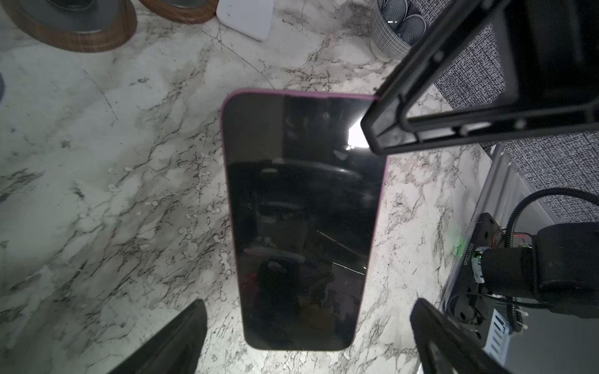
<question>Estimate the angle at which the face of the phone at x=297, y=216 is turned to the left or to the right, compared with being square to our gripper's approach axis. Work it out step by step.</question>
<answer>Normal (right, down, forward): [-0.03, 0.34, -0.94]
Fingers: [0.02, -0.43, 0.90]
Result: 0 degrees</answer>
